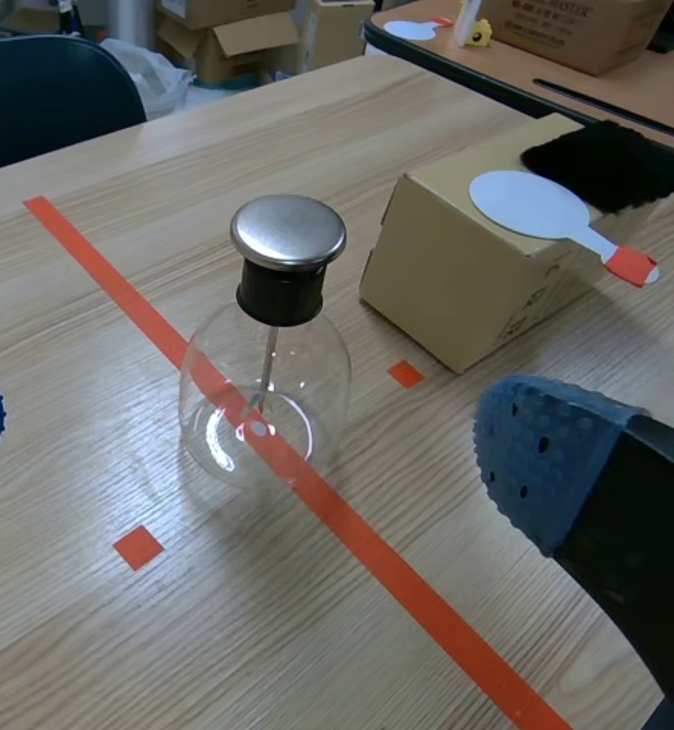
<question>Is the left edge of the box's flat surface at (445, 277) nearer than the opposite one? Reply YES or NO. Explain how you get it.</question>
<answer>Normal (right, down, forward): (-0.68, 0.40, -0.61)
Result: NO</answer>
